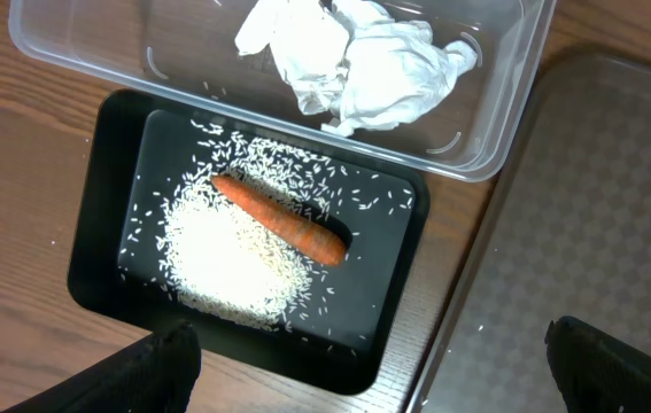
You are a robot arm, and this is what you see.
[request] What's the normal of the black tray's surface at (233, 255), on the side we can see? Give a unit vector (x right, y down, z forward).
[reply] [-0.21, 0.09, -0.97]
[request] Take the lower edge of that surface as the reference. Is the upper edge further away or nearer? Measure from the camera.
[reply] Nearer
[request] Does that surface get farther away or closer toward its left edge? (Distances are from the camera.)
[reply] Farther away
